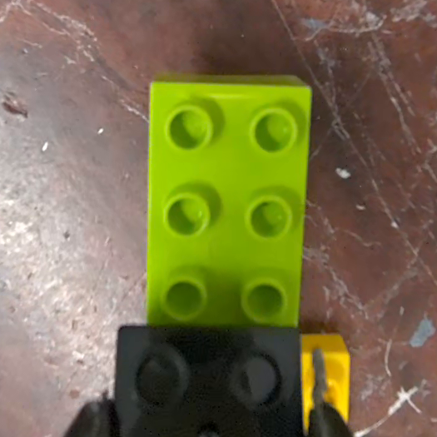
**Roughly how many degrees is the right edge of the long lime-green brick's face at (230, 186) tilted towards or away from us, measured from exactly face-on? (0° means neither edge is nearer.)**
3 deg away from us

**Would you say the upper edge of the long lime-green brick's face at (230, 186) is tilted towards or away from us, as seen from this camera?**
towards us

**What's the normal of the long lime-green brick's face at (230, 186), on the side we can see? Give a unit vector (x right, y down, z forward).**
[0.02, 0.31, -0.95]

